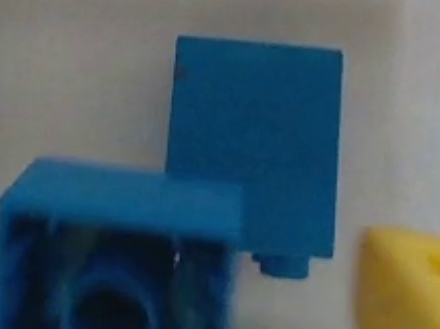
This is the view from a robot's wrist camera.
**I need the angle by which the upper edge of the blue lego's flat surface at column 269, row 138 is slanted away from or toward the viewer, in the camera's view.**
1 degree toward the viewer

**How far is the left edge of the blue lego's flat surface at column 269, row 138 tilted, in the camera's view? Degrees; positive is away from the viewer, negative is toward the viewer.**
-6

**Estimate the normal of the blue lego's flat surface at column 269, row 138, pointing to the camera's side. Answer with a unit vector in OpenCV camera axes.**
(0.04, 0.05, -1.00)

